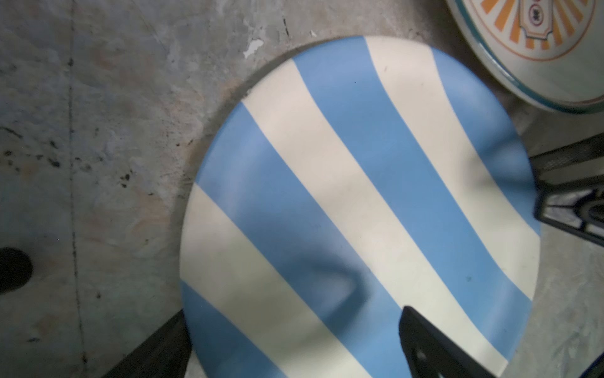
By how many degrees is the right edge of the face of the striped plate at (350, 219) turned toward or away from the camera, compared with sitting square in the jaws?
away from the camera by 12 degrees
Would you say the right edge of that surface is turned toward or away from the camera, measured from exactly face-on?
away from the camera
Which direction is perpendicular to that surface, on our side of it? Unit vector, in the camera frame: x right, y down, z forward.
[0.25, 0.02, -0.97]
